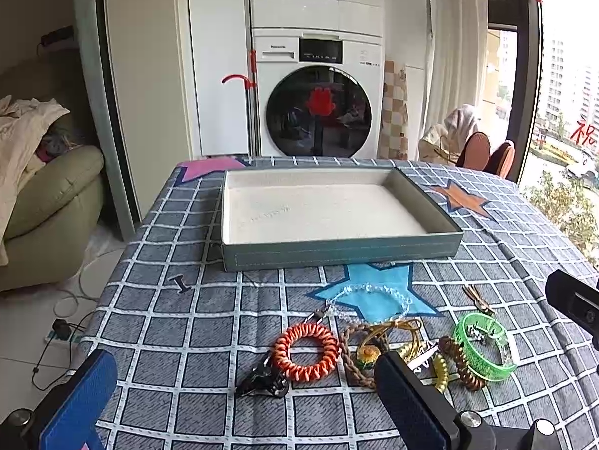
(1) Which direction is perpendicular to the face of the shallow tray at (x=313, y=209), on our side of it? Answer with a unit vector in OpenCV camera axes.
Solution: x=0.05, y=-0.85, z=-0.52
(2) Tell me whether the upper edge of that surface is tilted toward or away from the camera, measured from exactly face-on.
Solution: Away.
